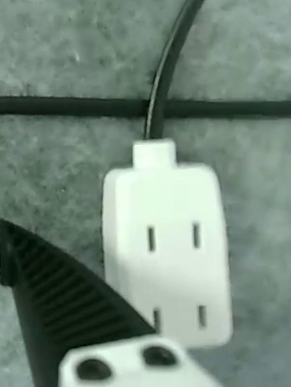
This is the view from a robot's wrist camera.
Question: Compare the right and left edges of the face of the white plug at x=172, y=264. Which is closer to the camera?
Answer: left

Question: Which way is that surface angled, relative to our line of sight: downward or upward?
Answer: down

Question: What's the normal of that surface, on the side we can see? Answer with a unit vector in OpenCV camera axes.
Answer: (0.26, 0.09, -0.96)

